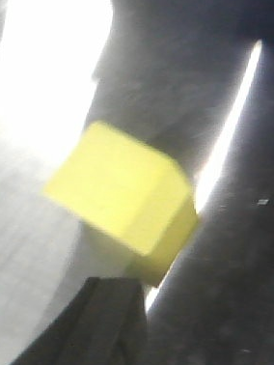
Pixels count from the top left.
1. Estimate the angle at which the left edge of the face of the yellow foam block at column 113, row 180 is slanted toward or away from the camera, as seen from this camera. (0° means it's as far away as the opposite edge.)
away by 18 degrees
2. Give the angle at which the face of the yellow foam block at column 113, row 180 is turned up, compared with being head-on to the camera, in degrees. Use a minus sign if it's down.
24
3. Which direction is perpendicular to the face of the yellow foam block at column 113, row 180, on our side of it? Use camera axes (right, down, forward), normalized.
[-0.25, -0.39, -0.89]
